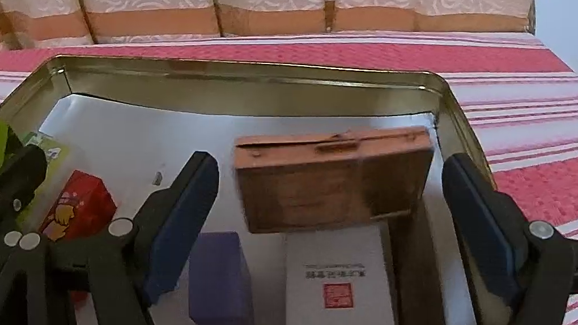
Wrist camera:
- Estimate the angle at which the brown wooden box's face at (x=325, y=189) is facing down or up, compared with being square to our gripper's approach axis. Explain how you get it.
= Normal (right, down, forward): [0.07, 0.72, -0.69]
Fingers: [0.10, -0.52, 0.85]
Result: 15° down
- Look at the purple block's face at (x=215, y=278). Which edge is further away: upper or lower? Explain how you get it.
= Normal (right, down, forward): [0.02, -0.67, -0.74]
Result: upper
